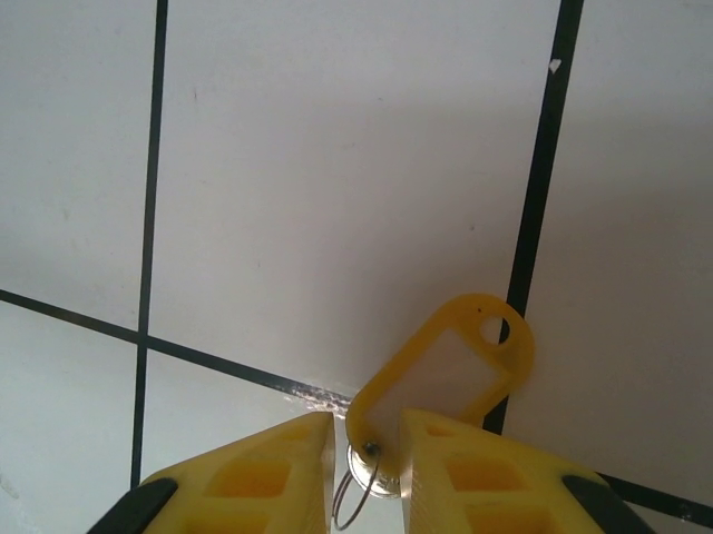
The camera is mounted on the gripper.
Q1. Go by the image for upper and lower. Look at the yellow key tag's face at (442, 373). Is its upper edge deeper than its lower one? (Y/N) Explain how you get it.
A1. Normal (right, down, forward): x=-0.37, y=0.07, z=-0.92
Result: N

